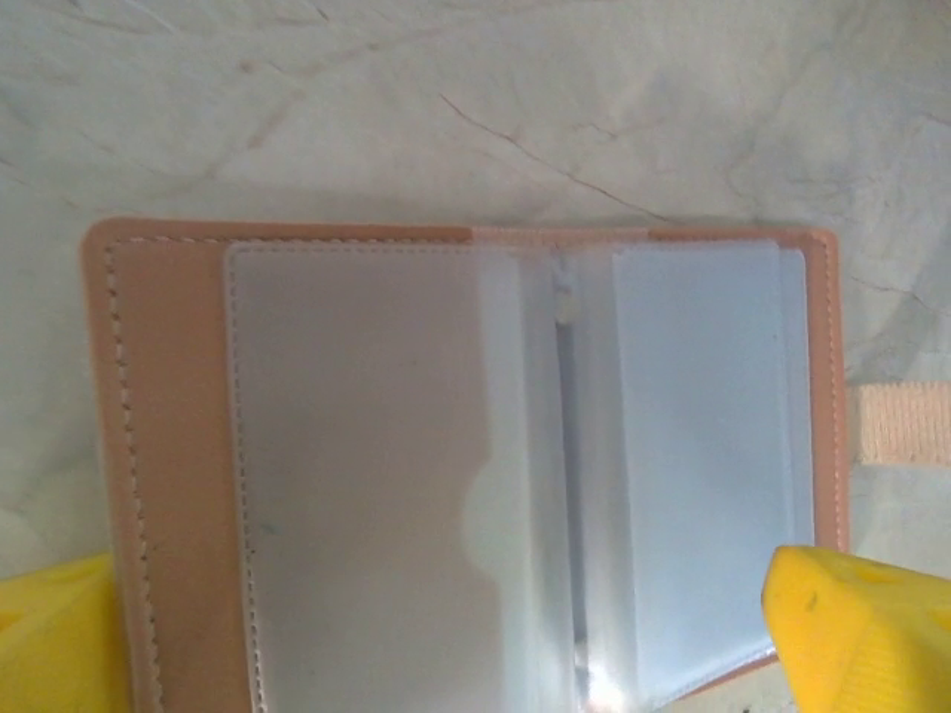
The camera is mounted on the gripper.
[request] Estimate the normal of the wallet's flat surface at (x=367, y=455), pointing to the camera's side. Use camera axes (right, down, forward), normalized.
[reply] [0.37, 0.03, -0.93]
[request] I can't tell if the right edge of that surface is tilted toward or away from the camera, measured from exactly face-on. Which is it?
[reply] away
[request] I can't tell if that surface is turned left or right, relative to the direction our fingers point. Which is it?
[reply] right
